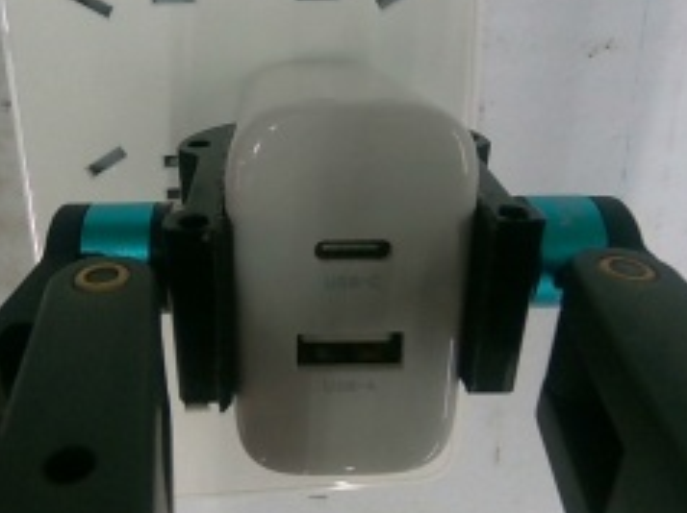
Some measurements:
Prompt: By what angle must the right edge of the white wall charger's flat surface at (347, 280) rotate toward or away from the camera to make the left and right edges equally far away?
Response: turn it 7° toward the camera

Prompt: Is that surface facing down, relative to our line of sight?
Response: yes

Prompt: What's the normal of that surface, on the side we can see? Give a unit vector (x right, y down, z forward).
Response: x=0.11, y=0.35, z=-0.93

